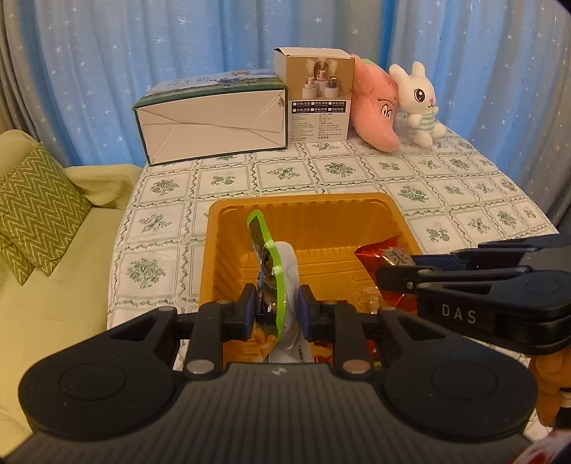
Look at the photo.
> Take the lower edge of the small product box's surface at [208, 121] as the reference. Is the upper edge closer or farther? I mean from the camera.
closer
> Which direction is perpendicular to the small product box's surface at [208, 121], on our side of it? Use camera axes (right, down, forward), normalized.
x=0.20, y=0.66, z=-0.72
